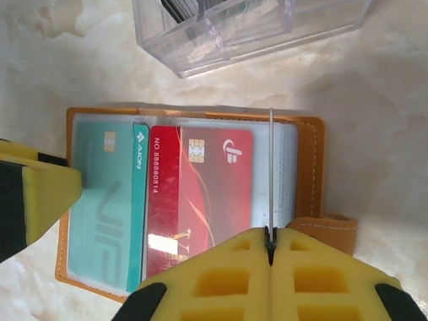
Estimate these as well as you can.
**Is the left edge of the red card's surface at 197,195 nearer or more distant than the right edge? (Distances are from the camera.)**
More distant.

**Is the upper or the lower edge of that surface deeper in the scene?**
Lower.

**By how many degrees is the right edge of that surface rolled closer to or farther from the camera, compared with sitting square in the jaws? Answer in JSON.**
{"direction": "closer", "degrees": 19}

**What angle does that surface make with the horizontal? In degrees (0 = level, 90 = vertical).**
3°.

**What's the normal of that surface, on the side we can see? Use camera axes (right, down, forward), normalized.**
(-0.48, 0.11, -0.87)

